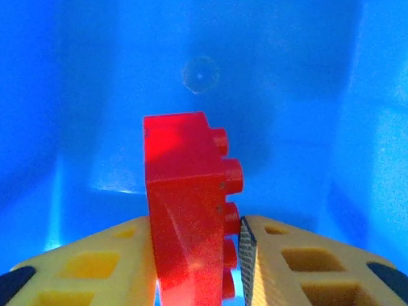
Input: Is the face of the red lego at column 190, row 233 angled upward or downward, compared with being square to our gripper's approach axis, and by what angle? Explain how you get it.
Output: Normal (right, down, forward): (0.18, 0.55, -0.81)
Fingers: (-0.02, -0.55, 0.84)
Result: Down by 1 degree.
